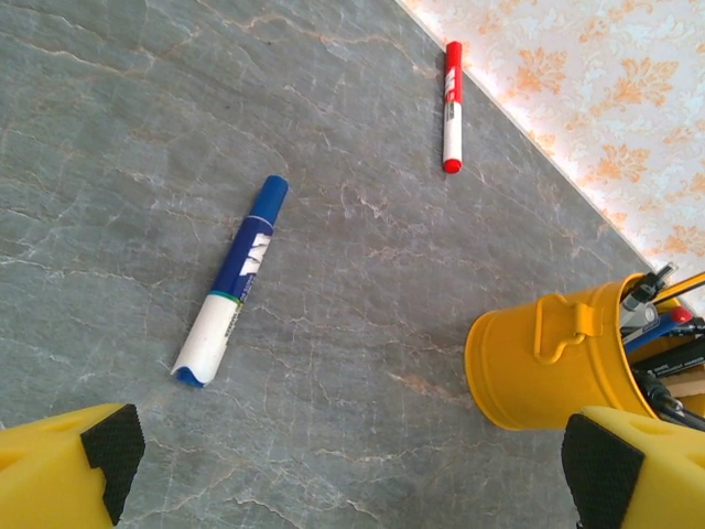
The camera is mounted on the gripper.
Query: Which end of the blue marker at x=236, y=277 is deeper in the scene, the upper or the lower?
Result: the upper end
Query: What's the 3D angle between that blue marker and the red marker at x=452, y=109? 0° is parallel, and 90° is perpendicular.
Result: 10°
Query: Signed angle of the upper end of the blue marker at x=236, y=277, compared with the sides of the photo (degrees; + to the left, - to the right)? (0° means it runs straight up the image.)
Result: -24
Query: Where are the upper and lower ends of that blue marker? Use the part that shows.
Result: x=280, y=176 and x=189, y=384
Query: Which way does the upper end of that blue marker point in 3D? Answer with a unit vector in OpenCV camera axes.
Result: (0.25, -0.84, 0.48)
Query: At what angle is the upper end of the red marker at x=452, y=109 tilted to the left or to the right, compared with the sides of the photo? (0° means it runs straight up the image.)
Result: to the right by 1°
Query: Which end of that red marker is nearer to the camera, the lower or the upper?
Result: the lower end
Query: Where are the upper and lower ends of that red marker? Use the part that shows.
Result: x=454, y=41 and x=451, y=172
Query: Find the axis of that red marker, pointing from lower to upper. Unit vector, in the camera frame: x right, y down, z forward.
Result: (0.12, -0.91, 0.41)
